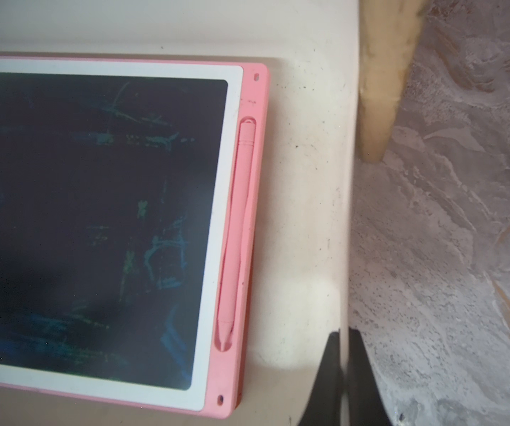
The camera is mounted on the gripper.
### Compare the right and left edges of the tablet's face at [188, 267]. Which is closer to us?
right

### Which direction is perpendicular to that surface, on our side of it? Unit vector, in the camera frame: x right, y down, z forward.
x=-0.40, y=-0.13, z=-0.91

